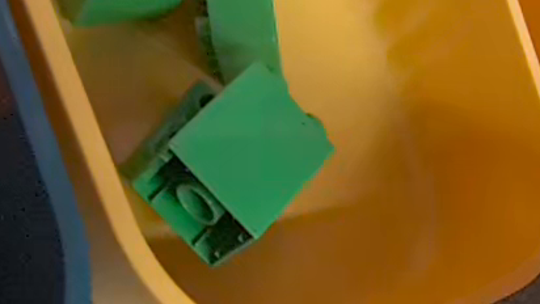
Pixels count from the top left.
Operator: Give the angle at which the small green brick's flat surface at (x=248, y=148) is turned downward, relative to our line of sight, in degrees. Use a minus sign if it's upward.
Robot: -22
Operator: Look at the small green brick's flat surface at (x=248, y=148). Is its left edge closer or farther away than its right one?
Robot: Closer
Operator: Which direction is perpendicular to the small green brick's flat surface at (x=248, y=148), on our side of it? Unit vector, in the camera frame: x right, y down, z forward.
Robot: x=0.44, y=-0.34, z=-0.83
